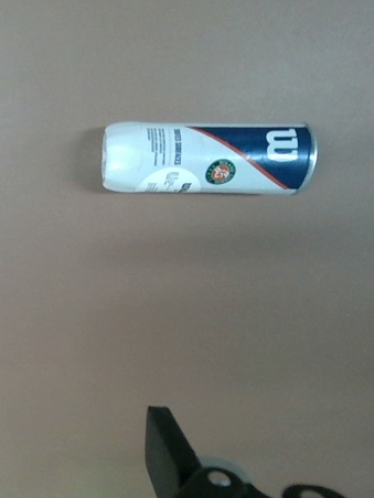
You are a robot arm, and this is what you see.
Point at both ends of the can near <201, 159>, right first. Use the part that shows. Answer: <316, 160> and <102, 158>
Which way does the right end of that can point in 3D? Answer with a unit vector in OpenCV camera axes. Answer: x=0.97, y=0.03, z=0.25
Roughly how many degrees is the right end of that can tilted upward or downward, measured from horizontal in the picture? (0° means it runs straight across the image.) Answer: 1 degree down.
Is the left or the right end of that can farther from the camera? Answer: Right.
